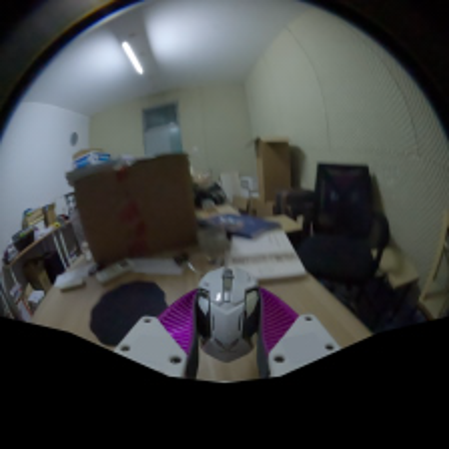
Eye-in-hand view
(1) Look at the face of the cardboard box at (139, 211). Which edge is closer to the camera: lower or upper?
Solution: upper
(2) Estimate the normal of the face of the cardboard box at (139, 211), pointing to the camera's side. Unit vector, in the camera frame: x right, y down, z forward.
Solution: [0.30, 0.27, -0.92]
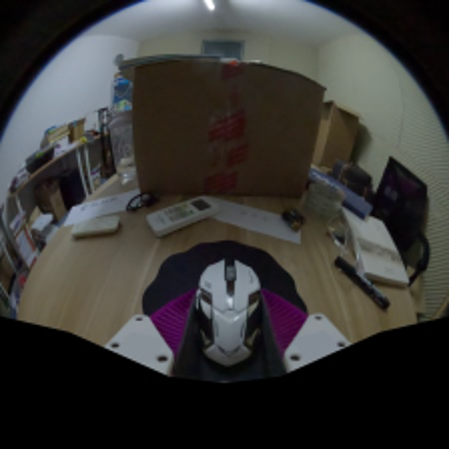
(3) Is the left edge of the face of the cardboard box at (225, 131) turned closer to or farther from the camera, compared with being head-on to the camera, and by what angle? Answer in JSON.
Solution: {"direction": "closer", "degrees": 4}
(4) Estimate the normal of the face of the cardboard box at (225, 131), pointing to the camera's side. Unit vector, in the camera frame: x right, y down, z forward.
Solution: [0.07, 0.62, -0.78]
